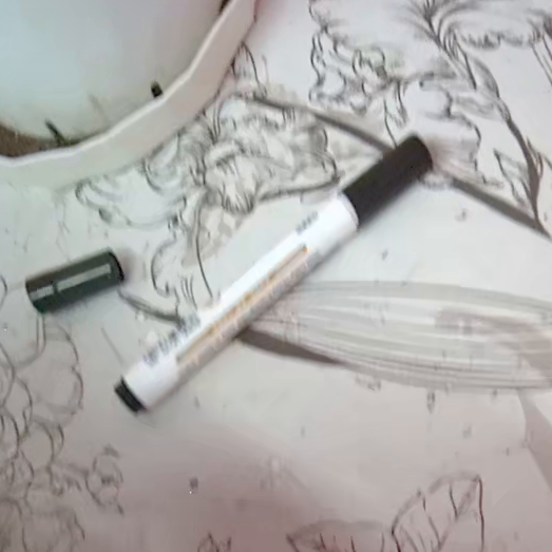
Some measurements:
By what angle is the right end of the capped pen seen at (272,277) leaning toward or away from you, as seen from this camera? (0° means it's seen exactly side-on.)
8° away

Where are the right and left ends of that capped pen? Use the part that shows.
(427,143) and (125,405)

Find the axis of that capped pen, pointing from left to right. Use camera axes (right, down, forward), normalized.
[0.78, -0.61, 0.14]

